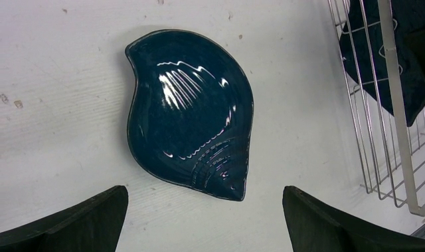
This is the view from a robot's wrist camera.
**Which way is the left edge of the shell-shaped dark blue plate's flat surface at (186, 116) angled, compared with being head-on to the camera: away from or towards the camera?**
Towards

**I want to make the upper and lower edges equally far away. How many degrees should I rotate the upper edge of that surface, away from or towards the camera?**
Turn it away from the camera by 1 degree

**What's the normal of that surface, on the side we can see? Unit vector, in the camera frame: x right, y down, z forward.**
(0.47, 0.05, -0.88)

